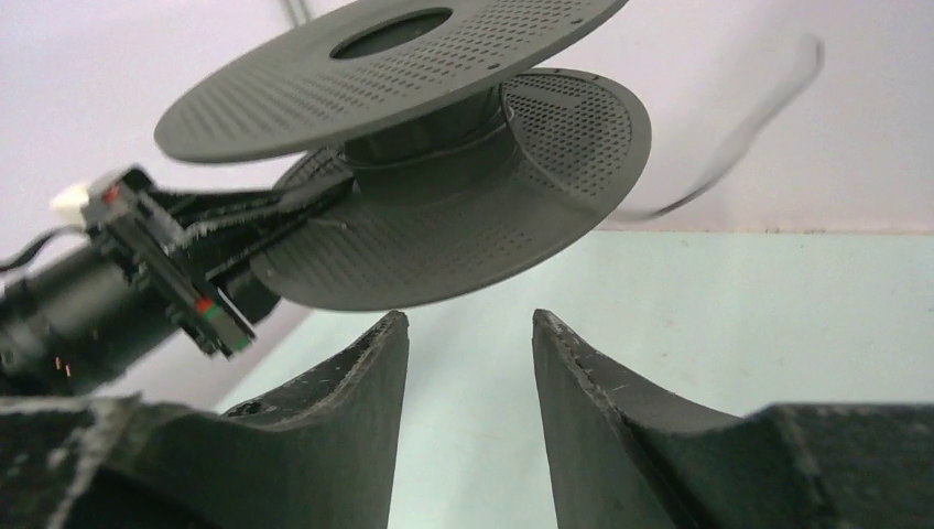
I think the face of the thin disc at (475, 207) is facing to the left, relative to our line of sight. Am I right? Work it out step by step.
Normal (right, down, forward): (-0.28, -0.72, -0.64)
Result: Yes.

